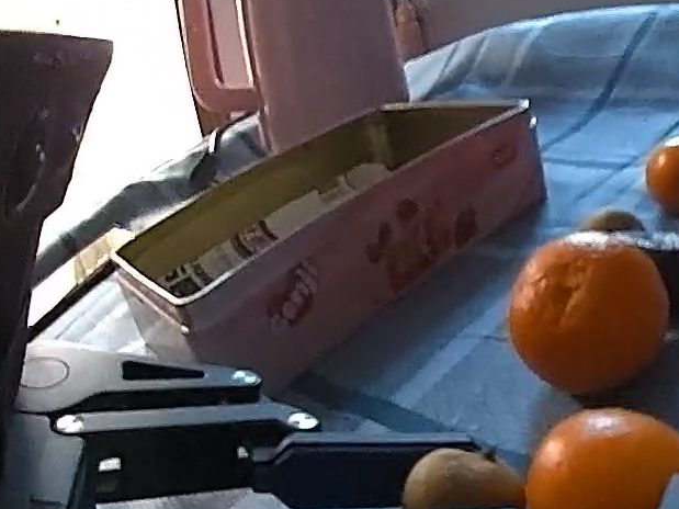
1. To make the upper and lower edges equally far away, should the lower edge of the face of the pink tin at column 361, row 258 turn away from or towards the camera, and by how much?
turn it 6 deg towards the camera
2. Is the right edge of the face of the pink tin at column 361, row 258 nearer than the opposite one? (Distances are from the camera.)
no
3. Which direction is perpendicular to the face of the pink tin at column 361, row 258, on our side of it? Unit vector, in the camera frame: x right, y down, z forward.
(0.51, 0.08, -0.85)
